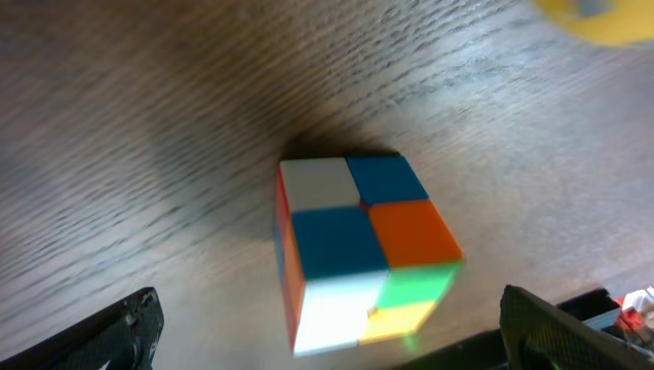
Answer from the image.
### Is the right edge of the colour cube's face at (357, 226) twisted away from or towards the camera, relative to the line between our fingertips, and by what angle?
away by 8°

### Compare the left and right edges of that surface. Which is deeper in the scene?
right

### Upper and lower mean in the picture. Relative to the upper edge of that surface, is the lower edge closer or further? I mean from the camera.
closer

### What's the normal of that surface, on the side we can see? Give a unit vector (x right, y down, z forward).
x=0.16, y=-0.71, z=-0.69

